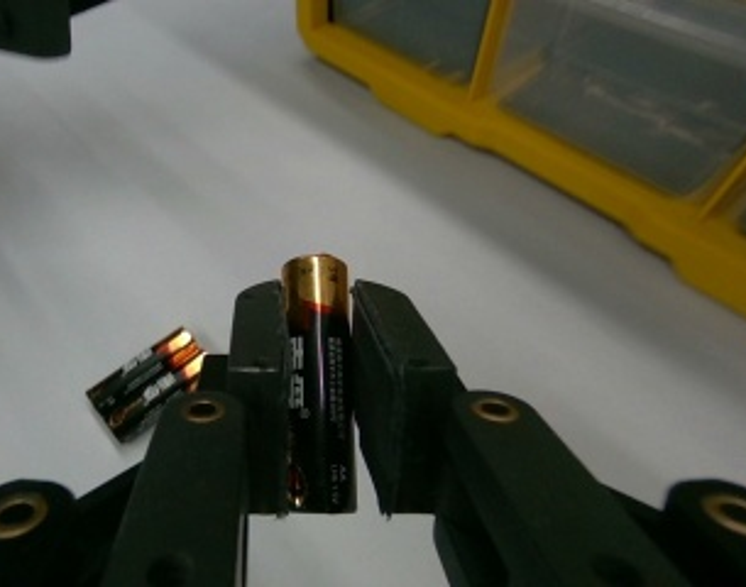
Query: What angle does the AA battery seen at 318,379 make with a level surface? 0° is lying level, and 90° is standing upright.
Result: 15°
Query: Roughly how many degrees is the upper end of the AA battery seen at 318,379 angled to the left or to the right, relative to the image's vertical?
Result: Left by 2°
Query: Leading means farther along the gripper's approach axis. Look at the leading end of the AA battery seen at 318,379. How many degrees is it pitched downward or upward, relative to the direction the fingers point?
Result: Up by 50°
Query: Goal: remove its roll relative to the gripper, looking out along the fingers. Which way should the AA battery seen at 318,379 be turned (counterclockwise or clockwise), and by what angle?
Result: Turn it CW by 1°
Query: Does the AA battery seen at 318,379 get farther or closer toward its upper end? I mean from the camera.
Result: Farther
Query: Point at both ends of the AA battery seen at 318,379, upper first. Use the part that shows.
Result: 314,255 and 324,512
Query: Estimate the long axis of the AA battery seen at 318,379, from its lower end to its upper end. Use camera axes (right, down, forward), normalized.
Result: x=-0.07, y=-0.93, z=0.36
